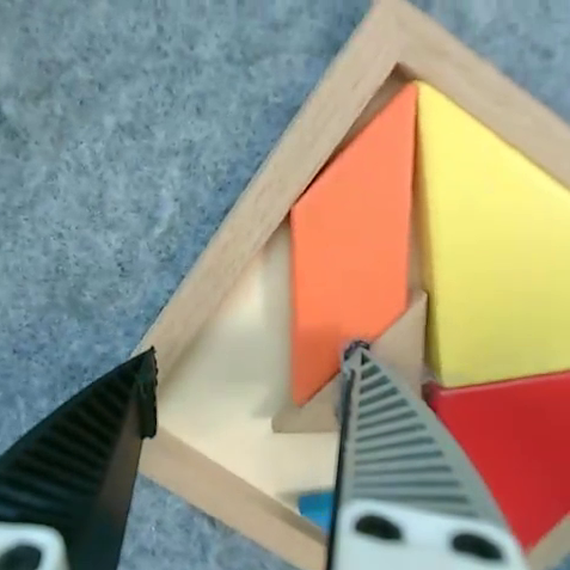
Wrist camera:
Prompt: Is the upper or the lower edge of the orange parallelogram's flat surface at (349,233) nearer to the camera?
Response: upper

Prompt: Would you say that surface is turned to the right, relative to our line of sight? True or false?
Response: true

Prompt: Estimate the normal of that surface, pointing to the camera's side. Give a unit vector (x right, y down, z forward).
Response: x=0.08, y=0.27, z=-0.96

